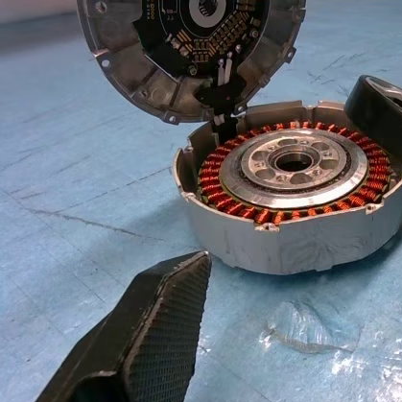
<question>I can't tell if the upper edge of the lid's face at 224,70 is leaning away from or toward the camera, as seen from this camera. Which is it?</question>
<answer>Toward the camera</answer>
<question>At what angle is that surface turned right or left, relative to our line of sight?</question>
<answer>32 degrees right</answer>
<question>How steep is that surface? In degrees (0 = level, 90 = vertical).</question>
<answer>86 degrees</answer>
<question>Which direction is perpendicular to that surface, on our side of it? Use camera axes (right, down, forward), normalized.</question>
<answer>(0.48, 0.48, -0.73)</answer>
